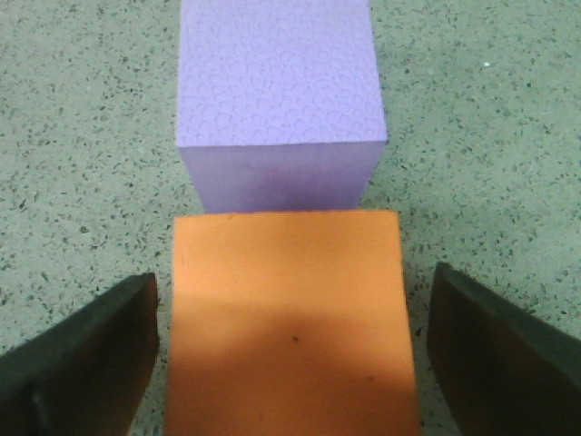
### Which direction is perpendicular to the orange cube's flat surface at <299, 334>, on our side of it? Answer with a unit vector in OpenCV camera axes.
[-0.02, -0.38, -0.92]

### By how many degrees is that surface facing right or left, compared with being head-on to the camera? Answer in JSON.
{"direction": "none", "degrees": 0}

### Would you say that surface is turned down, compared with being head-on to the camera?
no

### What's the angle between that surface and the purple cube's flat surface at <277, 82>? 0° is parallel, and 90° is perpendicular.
4°

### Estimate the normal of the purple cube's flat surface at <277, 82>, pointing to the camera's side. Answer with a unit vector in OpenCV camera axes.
[0.00, -0.33, -0.95]

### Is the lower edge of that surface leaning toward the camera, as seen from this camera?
yes

